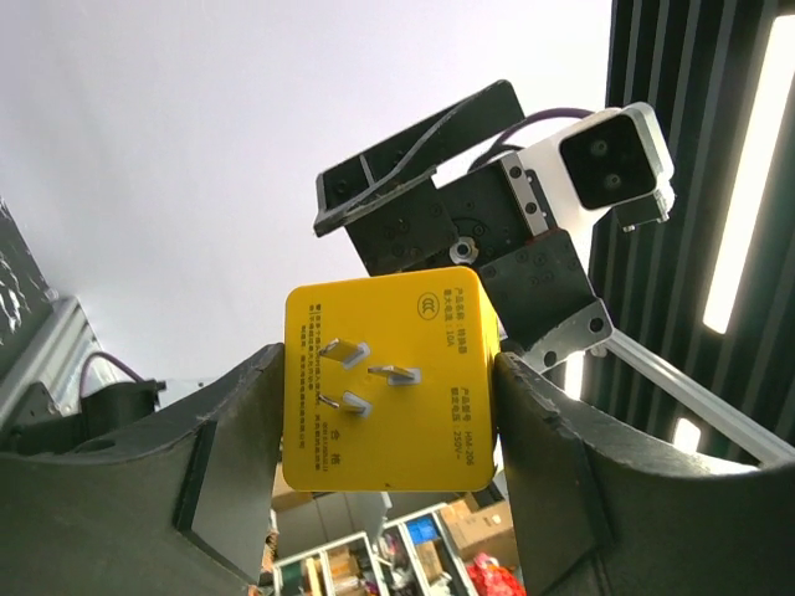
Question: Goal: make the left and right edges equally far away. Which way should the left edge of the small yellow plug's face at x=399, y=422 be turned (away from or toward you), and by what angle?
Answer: Turn it toward me by 14 deg.

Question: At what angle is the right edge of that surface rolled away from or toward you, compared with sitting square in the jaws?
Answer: Toward me by 15 deg.

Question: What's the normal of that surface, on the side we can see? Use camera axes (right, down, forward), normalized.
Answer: (-0.25, -0.27, -0.93)

